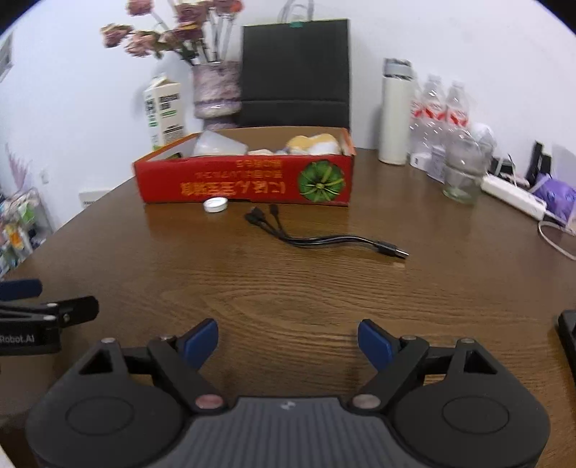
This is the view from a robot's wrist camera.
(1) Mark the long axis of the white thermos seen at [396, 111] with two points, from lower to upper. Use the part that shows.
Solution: [389, 164] and [400, 59]
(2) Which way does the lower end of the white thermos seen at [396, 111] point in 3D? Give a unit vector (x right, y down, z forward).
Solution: [0.00, 0.85, 0.52]
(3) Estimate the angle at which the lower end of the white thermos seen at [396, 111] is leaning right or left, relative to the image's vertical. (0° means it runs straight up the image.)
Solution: 6 deg left
